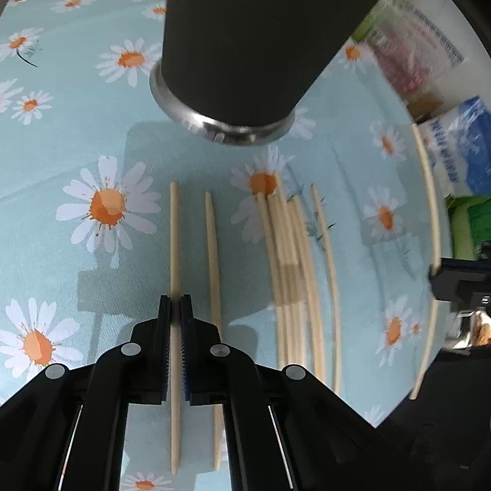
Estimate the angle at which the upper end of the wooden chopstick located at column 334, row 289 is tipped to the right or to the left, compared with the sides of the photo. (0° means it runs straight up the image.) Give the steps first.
Ends: upper column 312, row 184; lower column 336, row 395
Result: 6 deg to the left
